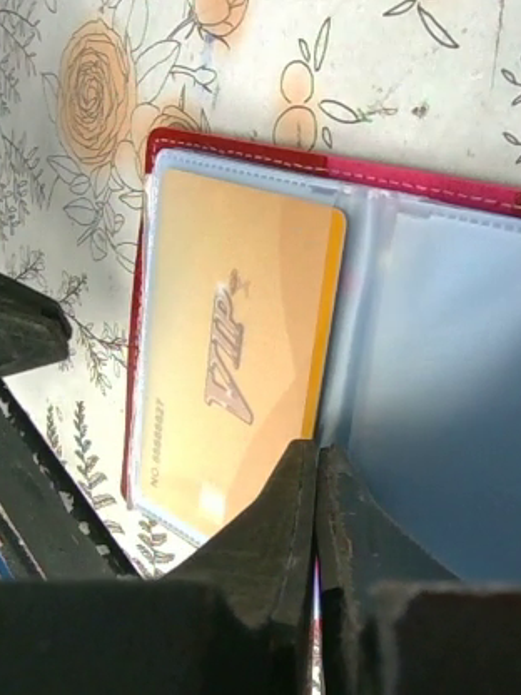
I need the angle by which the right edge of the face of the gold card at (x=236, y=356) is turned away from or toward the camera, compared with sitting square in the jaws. 38° toward
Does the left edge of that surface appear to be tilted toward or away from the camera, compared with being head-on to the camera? away
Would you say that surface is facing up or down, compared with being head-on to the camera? down
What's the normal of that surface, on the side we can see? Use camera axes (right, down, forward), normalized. [-0.69, 0.12, -0.72]
